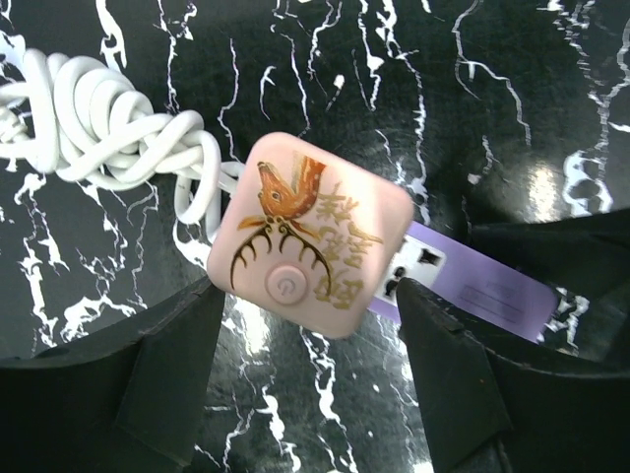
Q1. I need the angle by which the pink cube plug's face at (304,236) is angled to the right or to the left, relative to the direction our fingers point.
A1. 0°

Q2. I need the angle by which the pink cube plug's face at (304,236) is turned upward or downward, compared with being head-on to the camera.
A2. 6° down

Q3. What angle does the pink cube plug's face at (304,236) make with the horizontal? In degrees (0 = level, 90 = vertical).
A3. 1°

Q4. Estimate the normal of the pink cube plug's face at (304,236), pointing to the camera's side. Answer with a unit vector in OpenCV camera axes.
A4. x=0.00, y=0.11, z=-0.99

